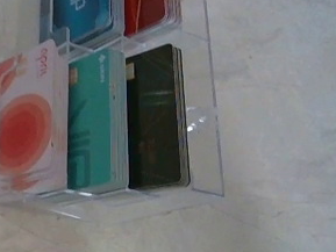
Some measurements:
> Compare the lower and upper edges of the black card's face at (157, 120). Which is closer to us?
The lower edge.
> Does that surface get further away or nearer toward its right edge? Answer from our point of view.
Nearer.
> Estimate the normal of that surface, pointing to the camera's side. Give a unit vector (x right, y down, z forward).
[-0.34, -0.36, -0.87]
